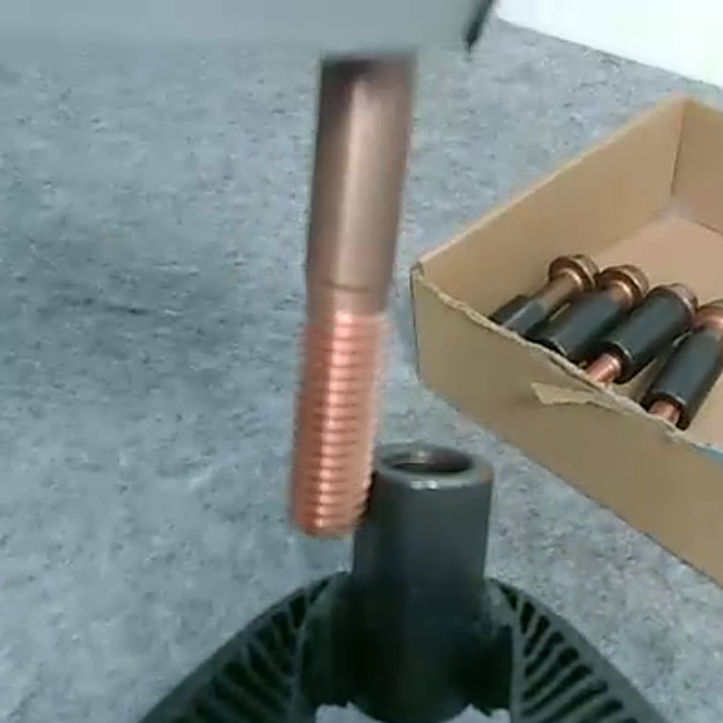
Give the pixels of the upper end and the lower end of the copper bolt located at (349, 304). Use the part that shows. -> (377, 51) and (323, 536)
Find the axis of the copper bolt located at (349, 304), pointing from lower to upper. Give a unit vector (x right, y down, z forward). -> [0.12, -0.94, -0.31]
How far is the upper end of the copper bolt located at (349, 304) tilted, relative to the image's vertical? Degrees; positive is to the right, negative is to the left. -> 6
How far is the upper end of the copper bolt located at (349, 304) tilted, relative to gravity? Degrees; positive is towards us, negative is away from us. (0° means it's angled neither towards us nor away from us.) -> -25
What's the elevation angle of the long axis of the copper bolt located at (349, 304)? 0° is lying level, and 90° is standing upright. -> 62°.
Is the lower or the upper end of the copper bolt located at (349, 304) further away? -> The lower end.
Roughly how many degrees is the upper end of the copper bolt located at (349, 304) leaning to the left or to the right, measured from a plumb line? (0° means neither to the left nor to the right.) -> 14° to the right.
